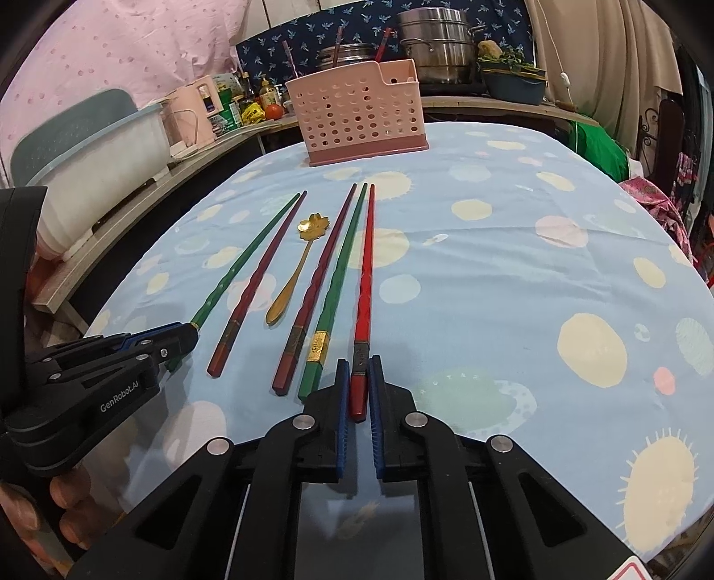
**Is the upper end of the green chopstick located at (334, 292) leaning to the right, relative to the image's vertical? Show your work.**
Ends: upper (365, 183); lower (305, 401)
Result: Yes.

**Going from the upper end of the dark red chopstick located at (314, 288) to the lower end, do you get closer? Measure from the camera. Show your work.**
Ends: lower (277, 394); upper (355, 183)
Axis, upper to lower (right, down, forward): (-0.15, 0.69, -0.71)
Result: Yes.

